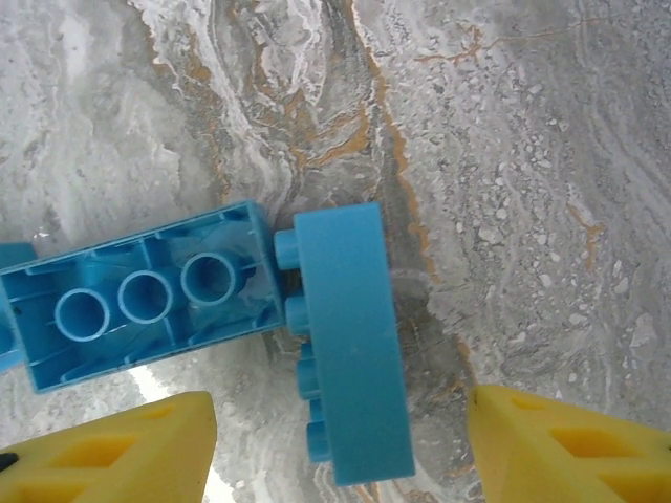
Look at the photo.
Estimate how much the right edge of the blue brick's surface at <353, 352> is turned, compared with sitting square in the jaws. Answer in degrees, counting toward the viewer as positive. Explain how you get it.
Normal (right, down, forward): x=-0.02, y=0.02, z=-1.00
Line between the fingertips: x=1.00, y=-0.02, z=-0.01
Result: 1
